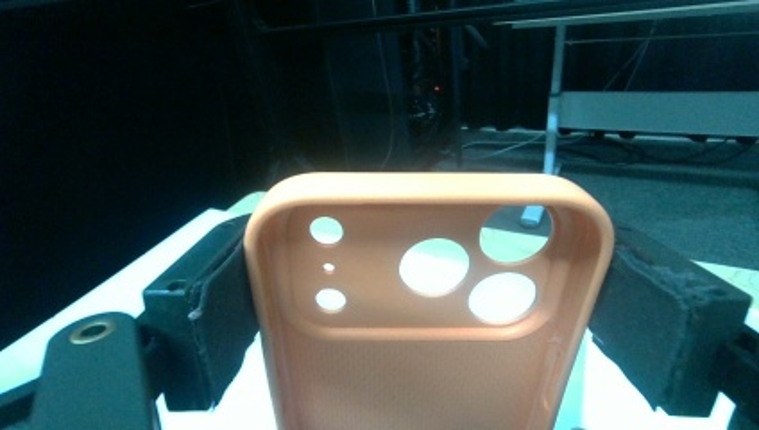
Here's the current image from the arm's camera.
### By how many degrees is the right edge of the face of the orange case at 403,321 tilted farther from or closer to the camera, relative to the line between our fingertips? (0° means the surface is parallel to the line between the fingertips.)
1 degree closer

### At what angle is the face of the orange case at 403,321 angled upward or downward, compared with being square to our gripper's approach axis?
2 degrees down

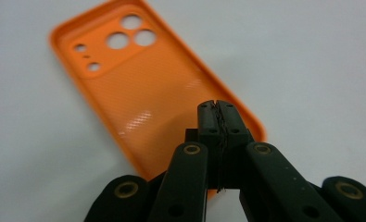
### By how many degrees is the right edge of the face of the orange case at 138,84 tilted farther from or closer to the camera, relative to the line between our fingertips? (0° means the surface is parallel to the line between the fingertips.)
3 degrees farther

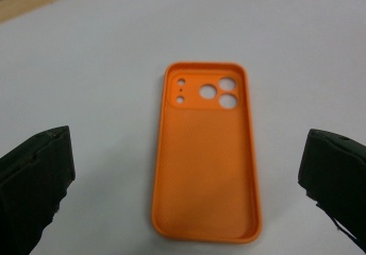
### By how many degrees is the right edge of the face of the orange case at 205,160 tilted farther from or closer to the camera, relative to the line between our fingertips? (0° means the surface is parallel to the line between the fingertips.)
2 degrees closer

